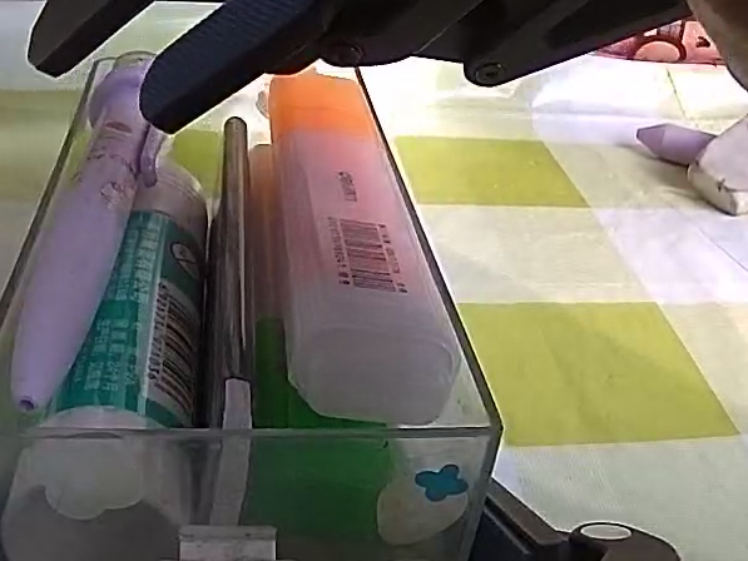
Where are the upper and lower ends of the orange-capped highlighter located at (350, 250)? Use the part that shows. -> (306, 69) and (391, 432)
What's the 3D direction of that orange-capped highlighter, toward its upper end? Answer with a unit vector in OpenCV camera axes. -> (-0.14, -0.53, 0.84)
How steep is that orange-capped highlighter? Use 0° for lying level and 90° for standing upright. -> 1°
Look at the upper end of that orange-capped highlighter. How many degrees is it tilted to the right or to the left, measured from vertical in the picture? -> 13° left
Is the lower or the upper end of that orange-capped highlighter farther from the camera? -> Upper
